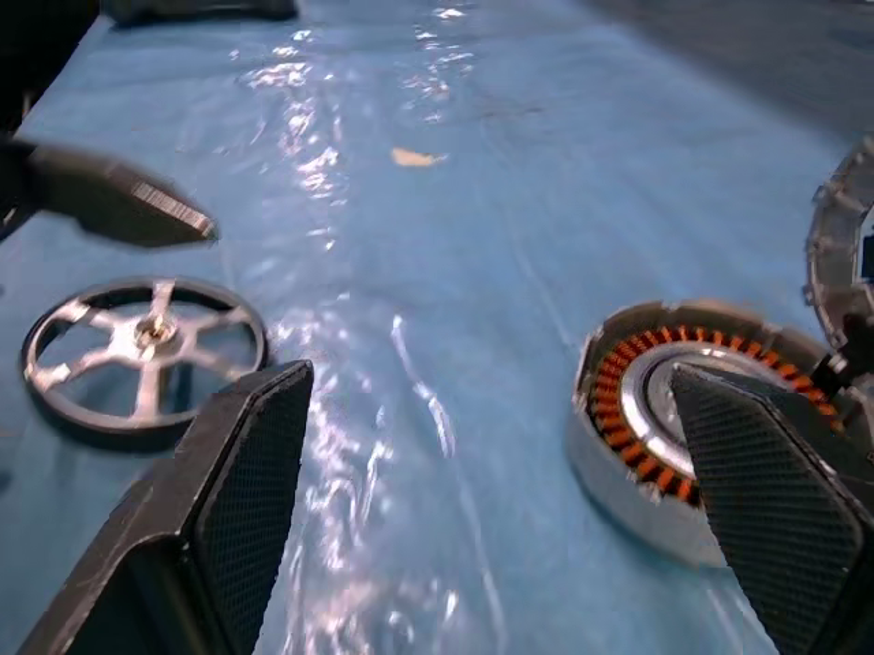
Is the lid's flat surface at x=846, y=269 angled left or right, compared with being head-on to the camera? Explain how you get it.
Normal (right, down, forward): x=-0.81, y=0.16, z=-0.56
Result: left

